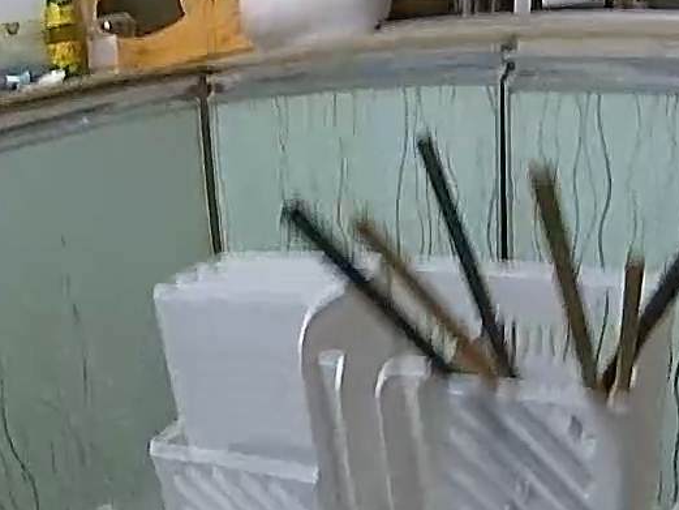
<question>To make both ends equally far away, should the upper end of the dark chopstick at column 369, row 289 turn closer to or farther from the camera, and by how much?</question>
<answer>Turn it farther from the camera by 23 degrees</answer>
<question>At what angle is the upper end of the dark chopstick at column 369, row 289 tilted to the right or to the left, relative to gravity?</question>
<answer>Left by 36 degrees</answer>
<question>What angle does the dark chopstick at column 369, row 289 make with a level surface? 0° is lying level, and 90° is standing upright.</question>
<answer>53 degrees</answer>
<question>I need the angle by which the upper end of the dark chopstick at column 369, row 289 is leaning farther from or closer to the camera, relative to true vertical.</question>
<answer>Closer by 12 degrees</answer>
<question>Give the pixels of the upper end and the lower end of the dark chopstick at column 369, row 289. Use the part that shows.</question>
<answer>column 287, row 205 and column 450, row 374</answer>
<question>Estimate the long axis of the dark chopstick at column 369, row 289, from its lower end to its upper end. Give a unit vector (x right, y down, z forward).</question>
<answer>(-0.66, -0.68, -0.33)</answer>
